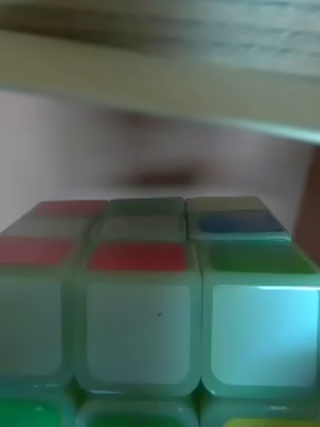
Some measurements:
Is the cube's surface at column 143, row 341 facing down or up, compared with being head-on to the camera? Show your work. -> Normal (right, down, forward): x=-0.01, y=0.20, z=-0.98
Result: Down.
